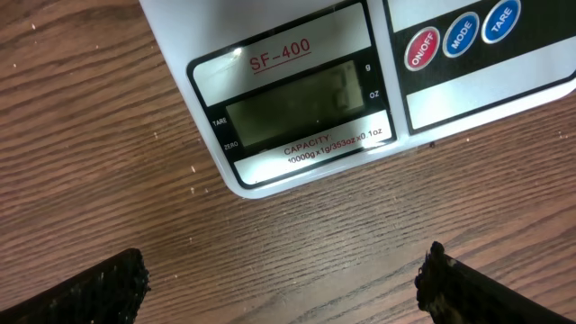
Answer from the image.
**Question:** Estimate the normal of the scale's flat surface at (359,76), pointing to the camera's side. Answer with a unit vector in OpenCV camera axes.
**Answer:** x=0.04, y=0.39, z=-0.92

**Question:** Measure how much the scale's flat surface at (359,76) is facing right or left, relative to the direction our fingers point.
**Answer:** 2 degrees right

